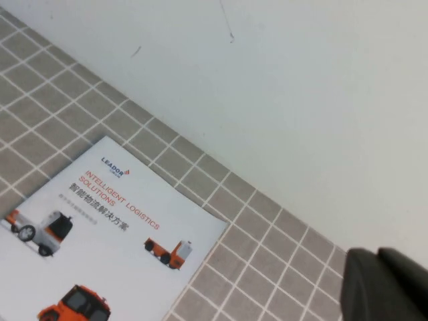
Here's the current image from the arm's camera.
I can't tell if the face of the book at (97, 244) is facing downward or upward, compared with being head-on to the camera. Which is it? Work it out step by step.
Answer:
Normal (right, down, forward): [0.37, -0.56, -0.74]
Result: Up.
